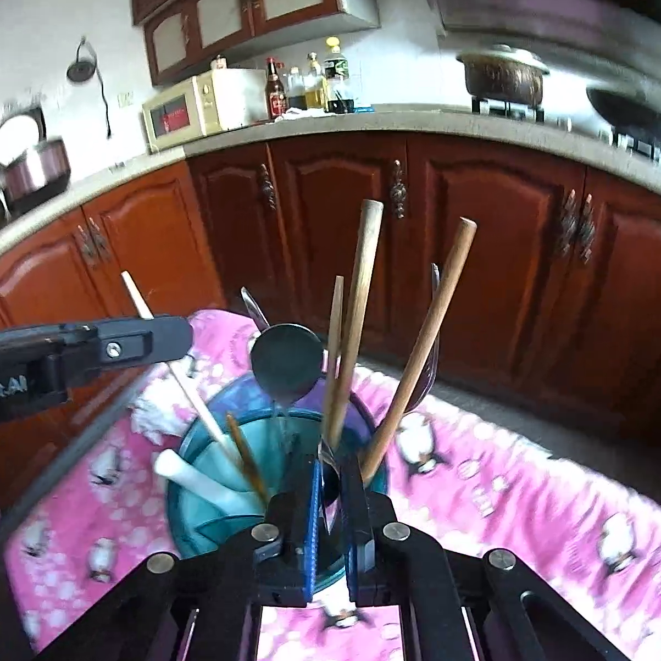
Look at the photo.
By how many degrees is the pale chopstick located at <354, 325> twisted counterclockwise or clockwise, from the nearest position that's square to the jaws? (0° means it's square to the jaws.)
7° clockwise
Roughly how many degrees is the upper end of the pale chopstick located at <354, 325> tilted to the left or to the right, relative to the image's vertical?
9° to the right
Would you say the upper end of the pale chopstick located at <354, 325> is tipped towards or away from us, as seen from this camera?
towards us
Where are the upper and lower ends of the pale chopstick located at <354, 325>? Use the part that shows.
<373, 200> and <332, 450>
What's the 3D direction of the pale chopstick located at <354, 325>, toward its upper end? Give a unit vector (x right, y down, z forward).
(0.13, -0.94, -0.32)
